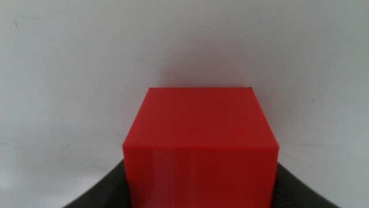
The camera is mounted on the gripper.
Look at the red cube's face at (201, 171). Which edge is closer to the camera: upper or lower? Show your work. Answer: Normal (right, down, forward): (-0.04, 0.40, -0.91)
Result: Upper
